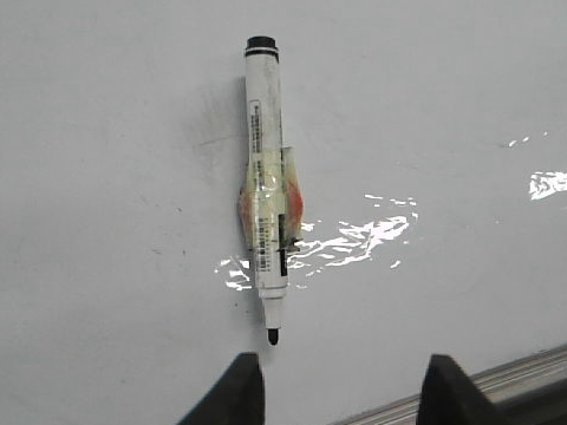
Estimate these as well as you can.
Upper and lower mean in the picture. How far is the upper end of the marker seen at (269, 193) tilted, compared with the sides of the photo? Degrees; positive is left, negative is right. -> 2
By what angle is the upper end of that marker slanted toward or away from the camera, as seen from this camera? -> away by 2°
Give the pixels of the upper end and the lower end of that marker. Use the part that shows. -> (263, 37) and (273, 344)
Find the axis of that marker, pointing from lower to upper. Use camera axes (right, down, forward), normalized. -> x=-0.03, y=-1.00, z=0.01
